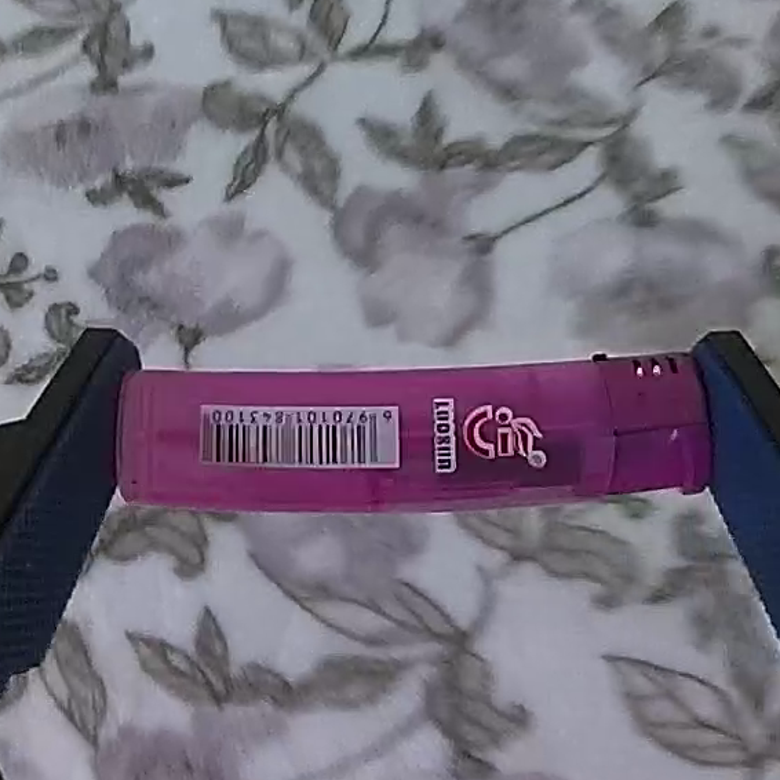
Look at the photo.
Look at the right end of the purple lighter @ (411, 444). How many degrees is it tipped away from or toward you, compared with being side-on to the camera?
4 deg away
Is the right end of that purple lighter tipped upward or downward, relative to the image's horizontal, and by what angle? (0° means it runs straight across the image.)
3 deg up
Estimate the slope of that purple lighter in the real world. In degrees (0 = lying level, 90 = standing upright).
0 deg
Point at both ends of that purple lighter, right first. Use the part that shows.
(716, 416) and (104, 443)
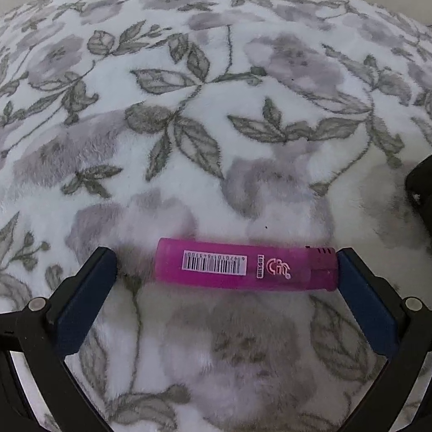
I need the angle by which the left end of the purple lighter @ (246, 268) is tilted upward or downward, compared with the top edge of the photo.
2 deg up
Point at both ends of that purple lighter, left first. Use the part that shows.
(154, 261) and (337, 267)
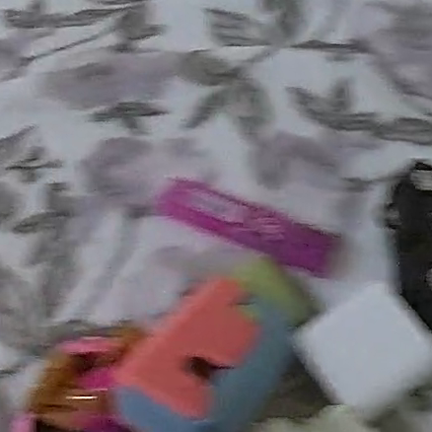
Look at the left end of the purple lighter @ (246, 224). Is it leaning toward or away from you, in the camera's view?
away
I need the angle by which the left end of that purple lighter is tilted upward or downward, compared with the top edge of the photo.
21 deg up
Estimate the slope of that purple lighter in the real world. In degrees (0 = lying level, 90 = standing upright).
0 deg
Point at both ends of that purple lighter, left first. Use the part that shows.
(161, 191) and (332, 257)
